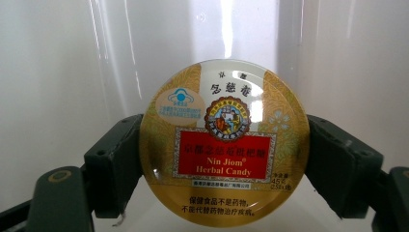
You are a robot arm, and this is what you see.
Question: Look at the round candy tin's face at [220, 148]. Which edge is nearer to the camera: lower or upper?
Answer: the upper edge

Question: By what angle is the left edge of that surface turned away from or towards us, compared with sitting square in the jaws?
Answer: 2° towards us

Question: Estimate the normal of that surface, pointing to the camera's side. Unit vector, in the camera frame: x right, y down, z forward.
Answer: x=0.03, y=0.16, z=-0.99

